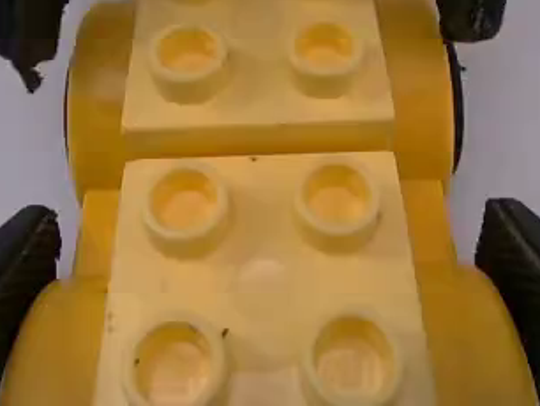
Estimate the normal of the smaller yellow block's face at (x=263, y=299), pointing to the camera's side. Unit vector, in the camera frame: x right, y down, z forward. x=-0.05, y=-0.53, z=-0.85
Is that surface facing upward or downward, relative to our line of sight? Up
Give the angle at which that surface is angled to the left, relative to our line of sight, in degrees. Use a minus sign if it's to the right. 3
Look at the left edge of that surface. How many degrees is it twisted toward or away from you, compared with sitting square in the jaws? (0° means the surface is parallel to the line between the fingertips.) 2° away
